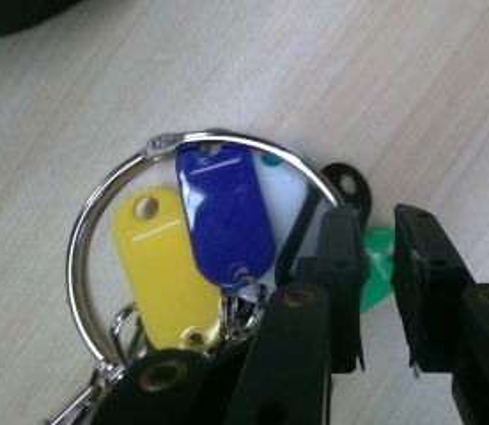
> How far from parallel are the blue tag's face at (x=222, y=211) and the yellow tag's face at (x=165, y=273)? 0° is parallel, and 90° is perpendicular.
10°
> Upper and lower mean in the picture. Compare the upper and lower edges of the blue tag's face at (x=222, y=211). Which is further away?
upper
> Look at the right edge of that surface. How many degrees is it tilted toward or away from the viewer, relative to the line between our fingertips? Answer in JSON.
{"direction": "away", "degrees": 10}
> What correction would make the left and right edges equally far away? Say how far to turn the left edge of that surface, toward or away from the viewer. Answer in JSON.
{"turn": "toward", "degrees": 7}
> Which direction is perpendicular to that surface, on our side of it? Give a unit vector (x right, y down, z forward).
x=-0.07, y=-0.17, z=-0.98
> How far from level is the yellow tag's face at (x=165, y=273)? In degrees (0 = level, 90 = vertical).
15°
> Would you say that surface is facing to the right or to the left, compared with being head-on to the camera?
left
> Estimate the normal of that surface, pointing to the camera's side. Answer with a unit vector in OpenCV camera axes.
x=-0.23, y=-0.12, z=-0.97
